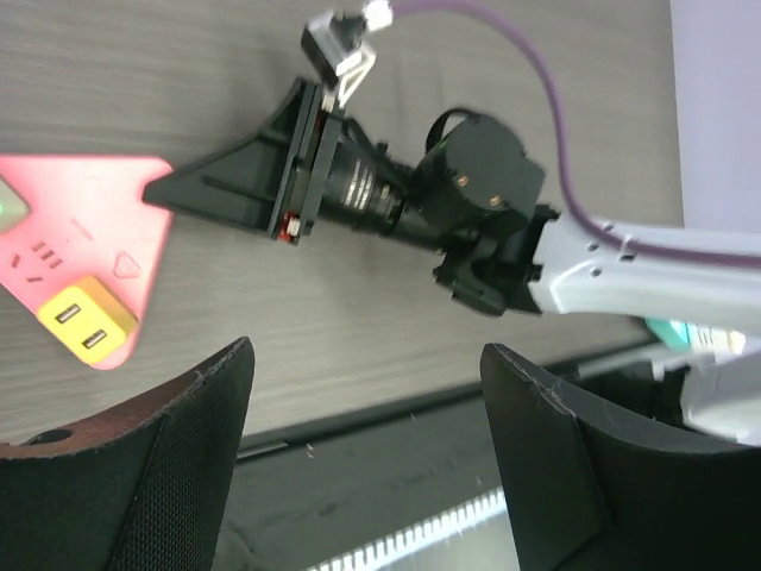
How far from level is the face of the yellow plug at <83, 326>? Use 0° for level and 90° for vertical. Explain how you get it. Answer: Normal (right, down, forward): [0.27, 0.03, -0.96]
Up: [0.53, -0.03, -0.85]
Result: 16 degrees.
